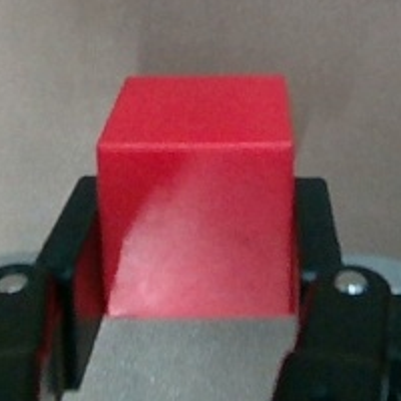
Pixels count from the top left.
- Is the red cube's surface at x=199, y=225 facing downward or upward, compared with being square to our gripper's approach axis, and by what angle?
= down by 3 degrees
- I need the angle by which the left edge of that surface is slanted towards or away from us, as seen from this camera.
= away by 6 degrees
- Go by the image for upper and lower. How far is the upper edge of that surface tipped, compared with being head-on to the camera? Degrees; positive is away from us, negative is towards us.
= -27
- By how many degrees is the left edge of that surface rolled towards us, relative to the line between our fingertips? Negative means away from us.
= -1
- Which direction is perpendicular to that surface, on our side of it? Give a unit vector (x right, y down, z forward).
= (-0.09, 0.42, -0.90)
